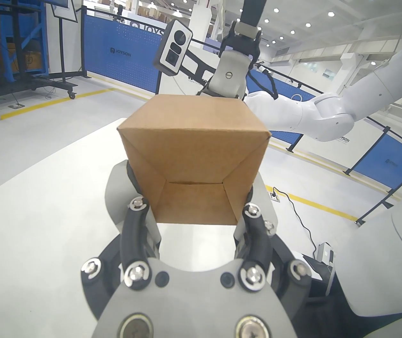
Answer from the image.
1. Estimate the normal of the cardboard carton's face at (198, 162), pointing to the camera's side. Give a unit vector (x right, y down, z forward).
(-0.01, 0.61, -0.79)
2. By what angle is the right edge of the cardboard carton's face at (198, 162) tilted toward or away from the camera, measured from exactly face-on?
1 deg toward
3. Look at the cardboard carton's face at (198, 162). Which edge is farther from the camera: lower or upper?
lower
